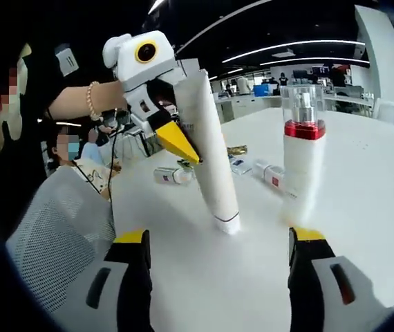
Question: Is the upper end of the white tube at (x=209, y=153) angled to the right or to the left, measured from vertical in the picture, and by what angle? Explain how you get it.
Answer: Ends: upper (x=190, y=73); lower (x=230, y=234)
Result: 14 degrees left

